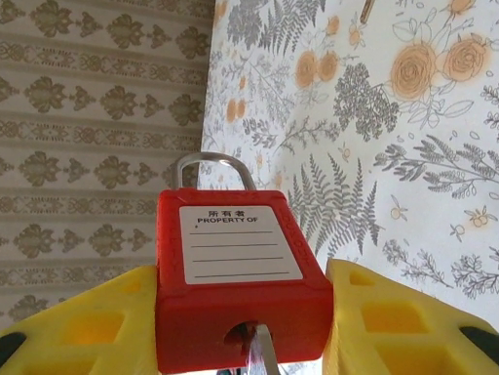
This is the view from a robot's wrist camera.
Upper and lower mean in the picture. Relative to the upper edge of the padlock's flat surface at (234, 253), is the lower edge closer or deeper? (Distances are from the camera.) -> closer
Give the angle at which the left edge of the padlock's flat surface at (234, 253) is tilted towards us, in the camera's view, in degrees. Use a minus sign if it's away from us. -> 6
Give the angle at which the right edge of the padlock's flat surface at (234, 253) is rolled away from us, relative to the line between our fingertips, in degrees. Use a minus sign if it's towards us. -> 5
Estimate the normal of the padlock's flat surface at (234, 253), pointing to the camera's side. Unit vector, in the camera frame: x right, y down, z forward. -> (0.09, -0.84, -0.53)
